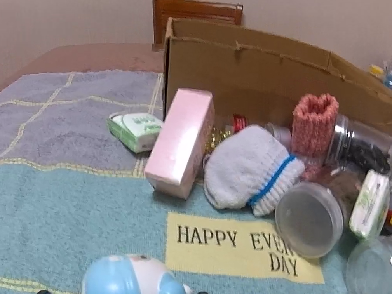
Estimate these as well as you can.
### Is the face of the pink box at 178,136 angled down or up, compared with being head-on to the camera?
up

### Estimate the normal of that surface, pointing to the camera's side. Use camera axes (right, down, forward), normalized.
(-0.06, -0.45, -0.89)

